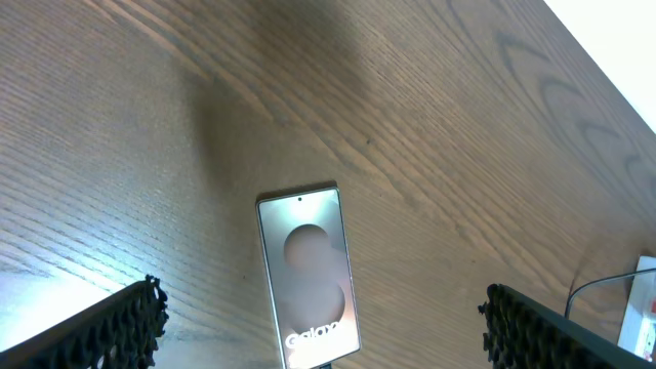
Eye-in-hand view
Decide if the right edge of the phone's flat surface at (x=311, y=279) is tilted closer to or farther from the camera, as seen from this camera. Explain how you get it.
Normal (right, down, forward): (0.36, 0.03, -0.93)
Result: Farther from the camera
